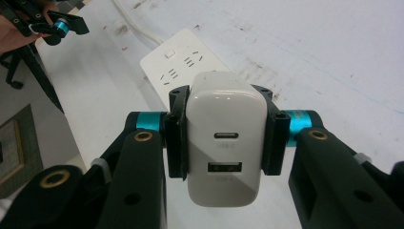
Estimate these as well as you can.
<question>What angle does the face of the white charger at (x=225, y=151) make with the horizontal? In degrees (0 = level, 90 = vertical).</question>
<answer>47°</answer>
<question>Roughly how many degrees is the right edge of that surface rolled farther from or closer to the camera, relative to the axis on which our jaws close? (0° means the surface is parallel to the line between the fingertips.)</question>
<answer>2° closer to the camera</answer>
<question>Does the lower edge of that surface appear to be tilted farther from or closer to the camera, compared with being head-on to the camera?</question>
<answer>farther from the camera</answer>
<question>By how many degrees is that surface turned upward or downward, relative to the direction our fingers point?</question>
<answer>1° downward</answer>
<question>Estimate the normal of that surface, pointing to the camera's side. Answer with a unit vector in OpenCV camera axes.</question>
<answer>x=-0.04, y=0.32, z=-0.95</answer>
